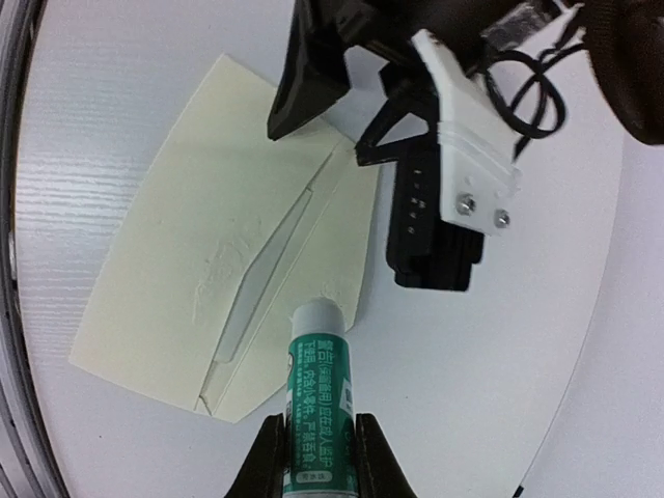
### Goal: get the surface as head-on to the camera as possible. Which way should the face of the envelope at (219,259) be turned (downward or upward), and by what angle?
turn it 14 degrees up

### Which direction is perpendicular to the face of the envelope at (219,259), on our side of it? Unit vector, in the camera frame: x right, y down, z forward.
[0.41, 0.22, -0.89]

